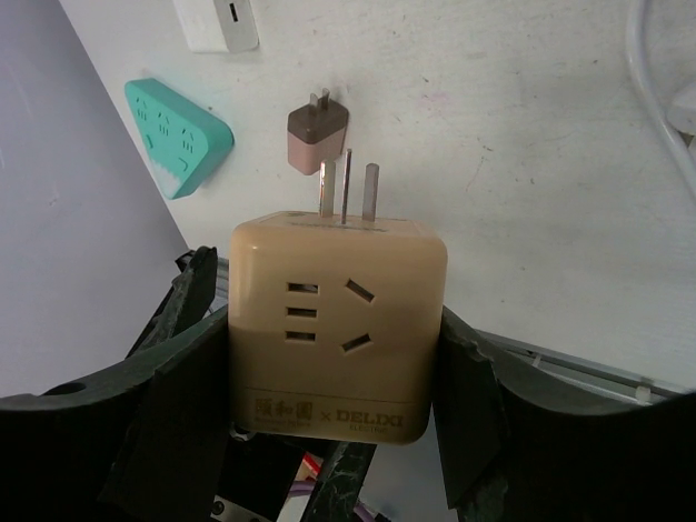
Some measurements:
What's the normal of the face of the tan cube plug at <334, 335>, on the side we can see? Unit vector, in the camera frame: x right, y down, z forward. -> [-0.06, 0.21, -0.98]
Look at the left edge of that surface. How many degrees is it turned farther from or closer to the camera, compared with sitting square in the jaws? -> 2 degrees farther.
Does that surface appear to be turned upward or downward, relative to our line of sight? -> Down.
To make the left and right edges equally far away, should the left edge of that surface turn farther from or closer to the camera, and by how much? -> Turn it 6 degrees closer to the camera.
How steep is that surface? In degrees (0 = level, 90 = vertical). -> 47 degrees.
